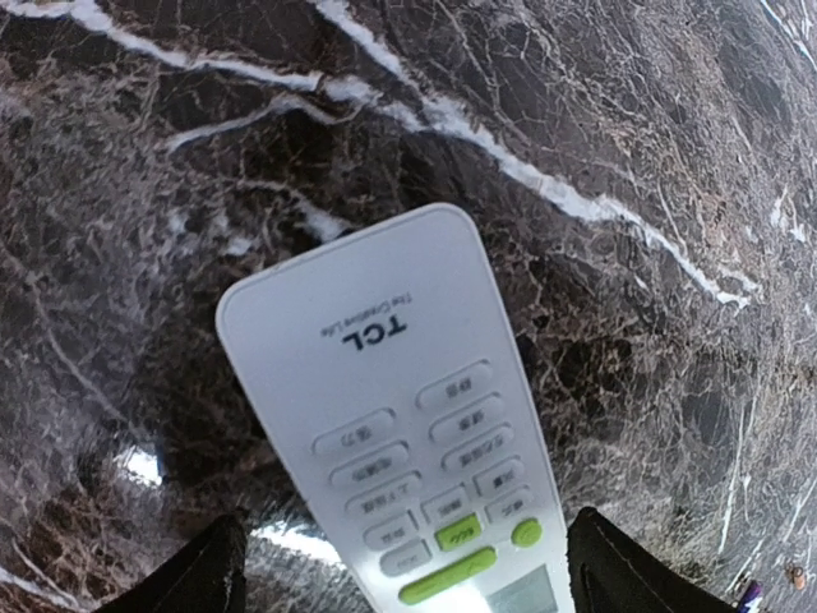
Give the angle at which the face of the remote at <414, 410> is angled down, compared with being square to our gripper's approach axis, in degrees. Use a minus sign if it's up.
-18
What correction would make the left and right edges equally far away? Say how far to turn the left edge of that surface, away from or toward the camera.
Turn it away from the camera by 18 deg
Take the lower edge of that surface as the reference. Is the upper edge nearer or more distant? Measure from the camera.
Nearer
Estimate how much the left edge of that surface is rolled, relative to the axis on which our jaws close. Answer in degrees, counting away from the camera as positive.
-16
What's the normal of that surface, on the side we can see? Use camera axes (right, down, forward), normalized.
(0.28, 0.09, -0.96)
